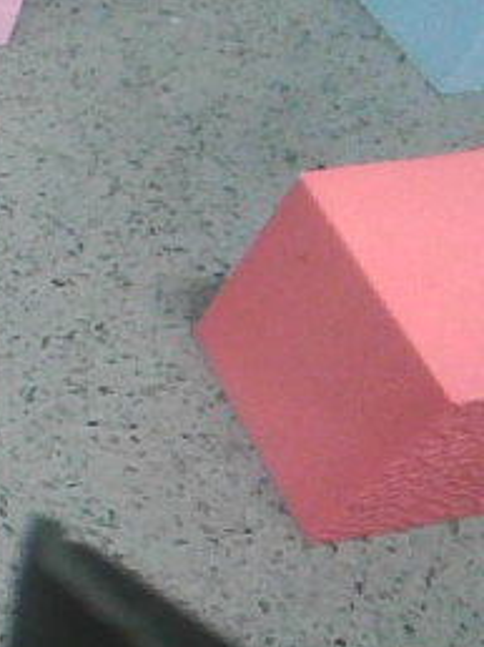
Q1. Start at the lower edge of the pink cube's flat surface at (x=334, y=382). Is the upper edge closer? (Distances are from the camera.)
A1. Yes.

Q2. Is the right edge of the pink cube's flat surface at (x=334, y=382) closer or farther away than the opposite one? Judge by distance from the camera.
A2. Closer.

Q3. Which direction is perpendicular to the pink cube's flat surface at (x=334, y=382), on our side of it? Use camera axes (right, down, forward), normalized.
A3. x=-0.82, y=0.13, z=-0.56

